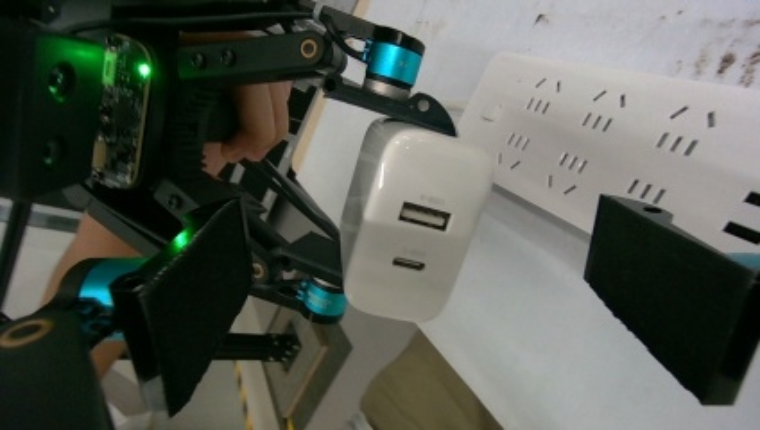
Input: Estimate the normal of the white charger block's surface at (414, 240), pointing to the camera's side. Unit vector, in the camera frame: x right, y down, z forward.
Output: [0.07, 0.29, -0.96]
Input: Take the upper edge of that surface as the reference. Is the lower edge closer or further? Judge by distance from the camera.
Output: further
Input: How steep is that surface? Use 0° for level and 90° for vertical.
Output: 63°
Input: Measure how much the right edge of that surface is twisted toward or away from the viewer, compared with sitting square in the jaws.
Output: 3° away from the viewer
